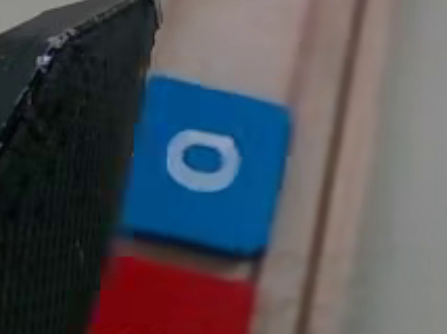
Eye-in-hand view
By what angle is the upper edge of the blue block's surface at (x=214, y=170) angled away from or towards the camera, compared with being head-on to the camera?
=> away from the camera by 17°
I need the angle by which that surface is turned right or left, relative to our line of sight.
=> right by 8°
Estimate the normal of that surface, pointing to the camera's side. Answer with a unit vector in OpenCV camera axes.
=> [0.14, -0.30, -0.94]
